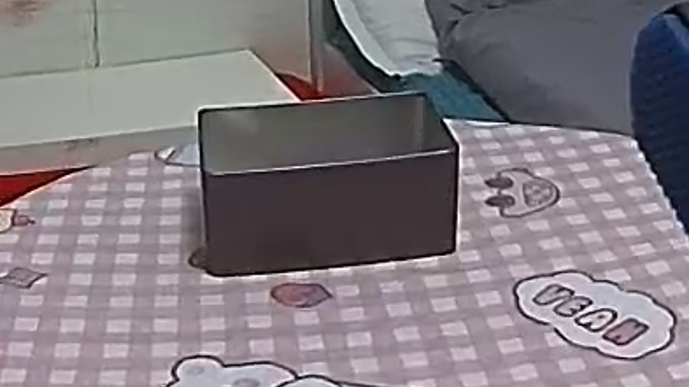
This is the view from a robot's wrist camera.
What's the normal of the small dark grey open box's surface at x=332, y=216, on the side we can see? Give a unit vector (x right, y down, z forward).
[0.16, 0.46, -0.87]
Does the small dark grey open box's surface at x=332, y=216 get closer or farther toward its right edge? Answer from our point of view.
Farther
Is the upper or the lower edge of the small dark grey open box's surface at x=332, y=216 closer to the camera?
Upper
